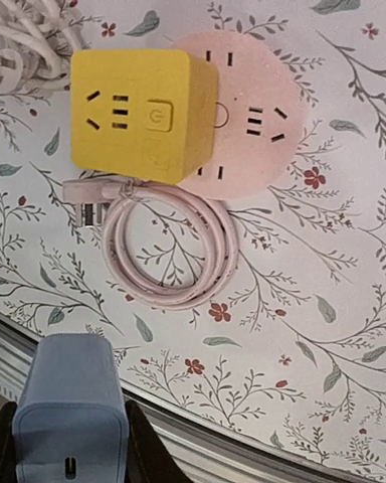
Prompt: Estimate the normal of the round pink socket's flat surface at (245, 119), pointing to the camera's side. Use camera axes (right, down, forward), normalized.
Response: x=-0.26, y=0.35, z=-0.90

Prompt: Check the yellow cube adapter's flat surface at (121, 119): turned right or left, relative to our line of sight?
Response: left

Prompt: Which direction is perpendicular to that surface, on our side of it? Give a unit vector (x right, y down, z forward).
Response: x=-0.28, y=0.35, z=-0.89

